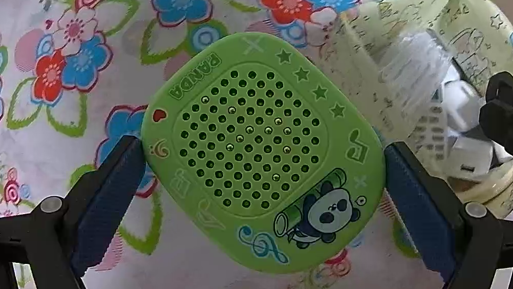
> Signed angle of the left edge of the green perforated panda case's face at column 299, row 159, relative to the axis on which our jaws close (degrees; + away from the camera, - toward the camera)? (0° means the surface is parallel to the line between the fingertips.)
1
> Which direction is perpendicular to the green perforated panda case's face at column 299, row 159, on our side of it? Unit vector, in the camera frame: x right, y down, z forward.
x=-0.03, y=-0.02, z=-1.00
